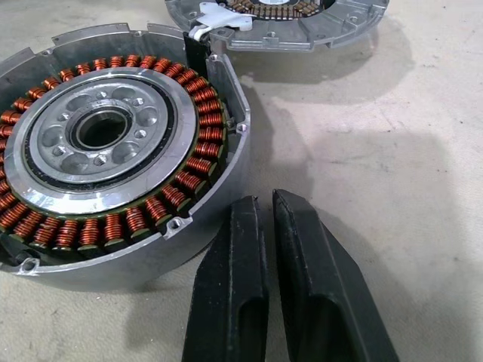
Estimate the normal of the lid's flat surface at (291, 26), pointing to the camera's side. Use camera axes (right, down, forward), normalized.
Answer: x=0.04, y=-0.51, z=-0.86
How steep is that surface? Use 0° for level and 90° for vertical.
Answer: 4 degrees
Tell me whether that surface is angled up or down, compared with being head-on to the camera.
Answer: Up
